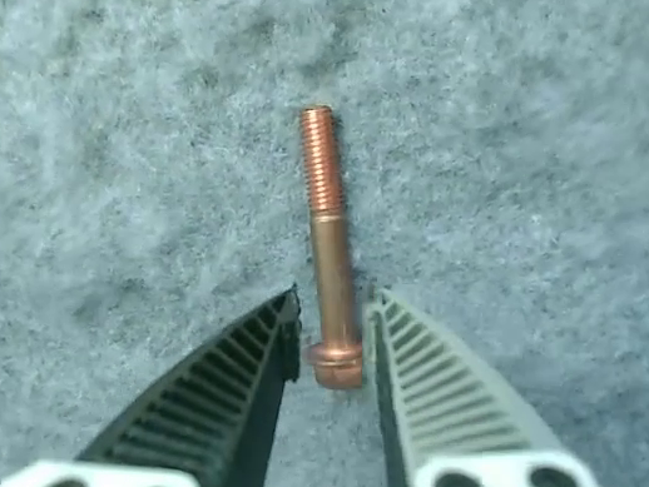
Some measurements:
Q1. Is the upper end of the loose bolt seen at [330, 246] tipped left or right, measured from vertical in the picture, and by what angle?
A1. left by 6°

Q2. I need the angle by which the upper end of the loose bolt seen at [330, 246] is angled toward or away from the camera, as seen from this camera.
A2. toward the camera by 4°

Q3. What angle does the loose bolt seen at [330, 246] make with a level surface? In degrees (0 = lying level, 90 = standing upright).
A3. 5°

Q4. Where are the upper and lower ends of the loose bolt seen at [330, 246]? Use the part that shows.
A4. [315, 106] and [345, 389]

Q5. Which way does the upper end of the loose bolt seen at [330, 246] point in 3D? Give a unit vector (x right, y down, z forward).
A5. [-0.10, -0.99, -0.06]

